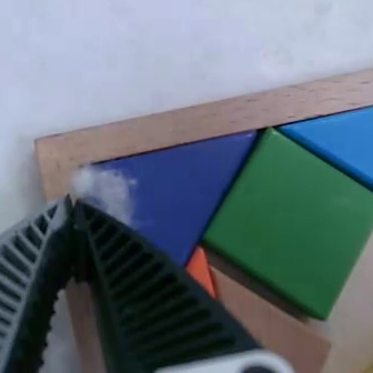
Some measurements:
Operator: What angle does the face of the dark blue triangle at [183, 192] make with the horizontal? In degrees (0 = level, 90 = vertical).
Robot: 1°.
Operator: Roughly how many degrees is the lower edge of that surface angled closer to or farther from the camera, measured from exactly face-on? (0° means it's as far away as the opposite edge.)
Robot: 7° closer to the camera.
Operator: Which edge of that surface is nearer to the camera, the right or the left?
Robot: The left edge.
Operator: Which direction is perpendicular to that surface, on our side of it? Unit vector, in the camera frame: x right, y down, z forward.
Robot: x=0.24, y=-0.13, z=-0.96
